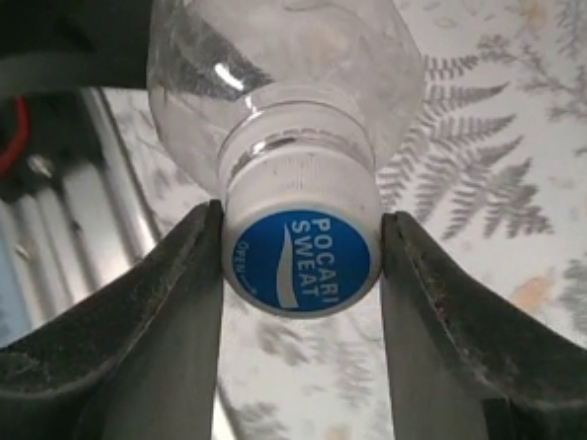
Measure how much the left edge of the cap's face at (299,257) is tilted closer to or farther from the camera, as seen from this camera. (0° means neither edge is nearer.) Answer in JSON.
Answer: {"direction": "closer", "degrees": 2}
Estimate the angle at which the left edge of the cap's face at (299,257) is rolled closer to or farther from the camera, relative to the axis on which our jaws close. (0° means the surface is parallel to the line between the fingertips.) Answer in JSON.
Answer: {"direction": "closer", "degrees": 3}
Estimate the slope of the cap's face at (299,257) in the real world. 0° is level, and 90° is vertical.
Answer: 49°
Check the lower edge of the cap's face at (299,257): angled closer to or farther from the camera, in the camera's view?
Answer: farther
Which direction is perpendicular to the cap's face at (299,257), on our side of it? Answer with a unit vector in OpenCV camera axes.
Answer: (0.02, 0.56, -0.83)
